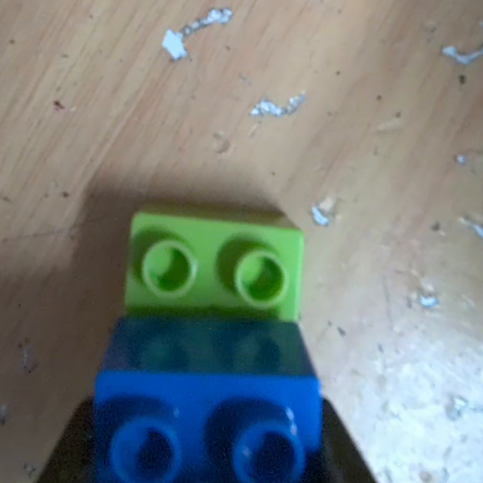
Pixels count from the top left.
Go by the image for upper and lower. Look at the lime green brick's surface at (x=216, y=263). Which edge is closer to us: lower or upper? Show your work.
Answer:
Normal (right, down, forward): x=0.08, y=0.12, z=-0.99
Result: Upper.
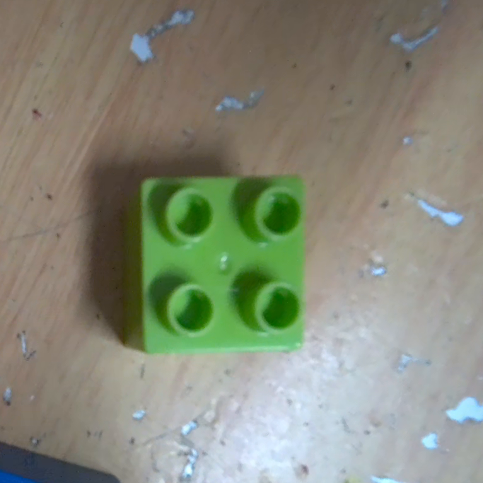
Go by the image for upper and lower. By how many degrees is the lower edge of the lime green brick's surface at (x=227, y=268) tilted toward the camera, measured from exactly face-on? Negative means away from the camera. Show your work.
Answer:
Normal (right, down, forward): x=0.41, y=-0.14, z=-0.90
Result: 6
